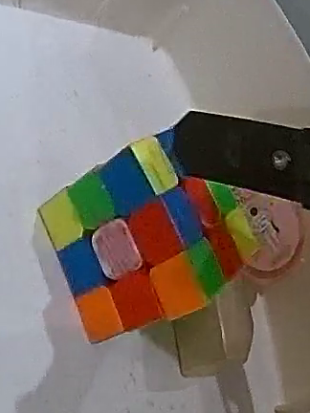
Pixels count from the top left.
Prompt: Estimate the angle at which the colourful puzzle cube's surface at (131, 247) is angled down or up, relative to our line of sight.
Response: 11° down.

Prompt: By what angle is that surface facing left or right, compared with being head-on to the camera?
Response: 22° left.

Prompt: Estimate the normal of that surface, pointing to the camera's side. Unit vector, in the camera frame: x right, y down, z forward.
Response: [-0.33, 0.13, -0.93]

